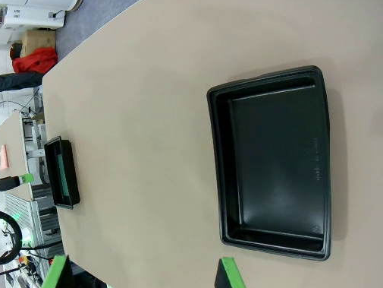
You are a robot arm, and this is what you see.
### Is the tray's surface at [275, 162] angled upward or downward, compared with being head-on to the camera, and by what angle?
7 deg down

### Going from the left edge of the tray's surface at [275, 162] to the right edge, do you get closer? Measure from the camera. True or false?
true

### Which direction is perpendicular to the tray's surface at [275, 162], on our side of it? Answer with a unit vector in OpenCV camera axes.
(-0.64, 0.07, -0.77)

